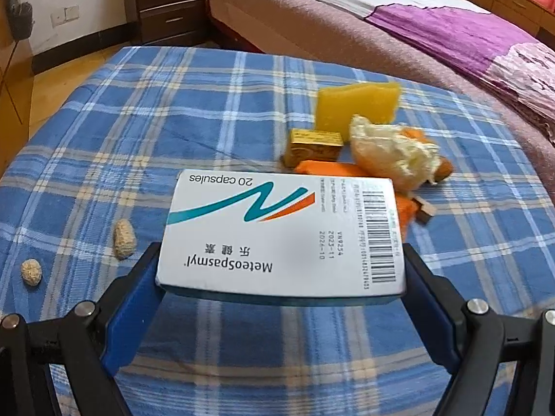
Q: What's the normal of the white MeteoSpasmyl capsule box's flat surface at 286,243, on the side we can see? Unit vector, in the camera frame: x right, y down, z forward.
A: [0.02, -0.48, -0.87]
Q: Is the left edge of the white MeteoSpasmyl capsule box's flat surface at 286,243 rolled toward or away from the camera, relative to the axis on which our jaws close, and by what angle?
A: 1 deg toward the camera.
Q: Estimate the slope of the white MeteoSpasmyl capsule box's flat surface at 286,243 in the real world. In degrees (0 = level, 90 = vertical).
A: 9 deg.
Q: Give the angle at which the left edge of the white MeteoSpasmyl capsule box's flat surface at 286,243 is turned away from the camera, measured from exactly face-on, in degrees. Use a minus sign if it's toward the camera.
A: -3
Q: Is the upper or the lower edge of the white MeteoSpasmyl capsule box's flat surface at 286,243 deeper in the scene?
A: The upper edge.
